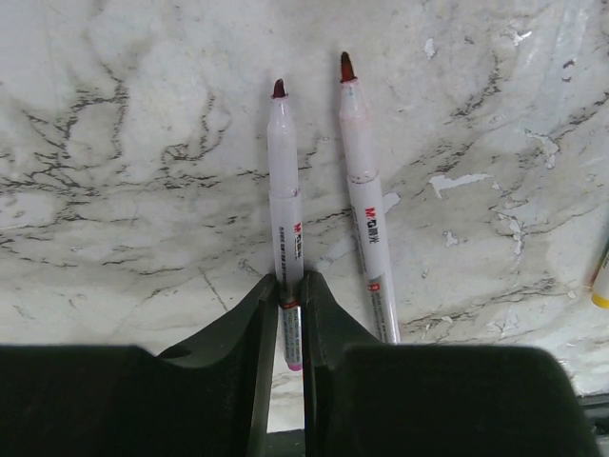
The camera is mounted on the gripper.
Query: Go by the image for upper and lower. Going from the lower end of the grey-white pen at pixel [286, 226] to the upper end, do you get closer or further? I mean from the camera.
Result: Closer
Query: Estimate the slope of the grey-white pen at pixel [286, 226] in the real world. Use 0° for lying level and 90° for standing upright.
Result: 3°
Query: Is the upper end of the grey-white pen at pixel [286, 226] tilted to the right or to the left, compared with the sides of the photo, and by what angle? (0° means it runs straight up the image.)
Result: Left by 3°
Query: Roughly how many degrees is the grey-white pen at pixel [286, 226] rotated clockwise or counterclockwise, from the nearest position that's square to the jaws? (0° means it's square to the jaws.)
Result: CCW by 1°
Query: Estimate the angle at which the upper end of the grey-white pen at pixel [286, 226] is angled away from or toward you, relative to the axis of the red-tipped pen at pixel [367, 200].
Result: 0°
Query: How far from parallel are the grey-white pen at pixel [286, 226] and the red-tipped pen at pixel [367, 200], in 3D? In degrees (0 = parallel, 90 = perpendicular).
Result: 13°
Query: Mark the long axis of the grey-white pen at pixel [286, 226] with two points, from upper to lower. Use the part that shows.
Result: [278, 79] and [294, 371]
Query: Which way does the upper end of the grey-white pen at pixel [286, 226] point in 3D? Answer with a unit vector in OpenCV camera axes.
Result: [-0.02, -0.81, -0.59]
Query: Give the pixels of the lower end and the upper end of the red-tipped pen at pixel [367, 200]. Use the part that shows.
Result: [390, 343] and [342, 52]
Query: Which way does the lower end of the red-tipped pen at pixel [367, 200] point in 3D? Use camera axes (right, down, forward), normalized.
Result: [0.23, 0.77, 0.60]
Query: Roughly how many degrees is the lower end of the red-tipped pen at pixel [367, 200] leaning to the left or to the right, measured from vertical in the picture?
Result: Right by 9°
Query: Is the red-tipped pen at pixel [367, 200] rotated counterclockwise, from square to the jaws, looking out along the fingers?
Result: Yes
